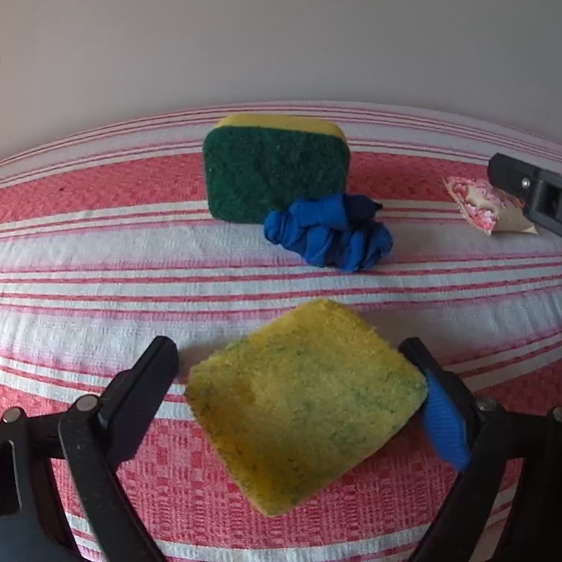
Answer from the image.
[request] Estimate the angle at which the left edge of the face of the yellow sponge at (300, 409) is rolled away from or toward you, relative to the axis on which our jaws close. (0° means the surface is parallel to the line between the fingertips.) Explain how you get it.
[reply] Normal (right, down, forward): x=-0.06, y=-0.51, z=-0.86
Line between the fingertips: x=1.00, y=0.01, z=-0.01
Result: Away from me by 3 degrees
